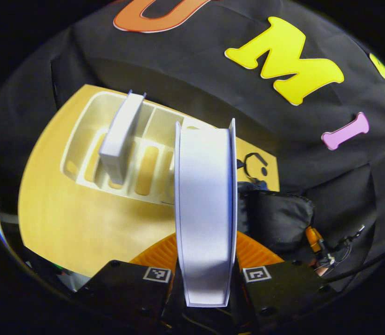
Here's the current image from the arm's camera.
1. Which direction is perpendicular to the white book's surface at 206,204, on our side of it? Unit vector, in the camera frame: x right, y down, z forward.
[-0.06, -0.15, -0.99]
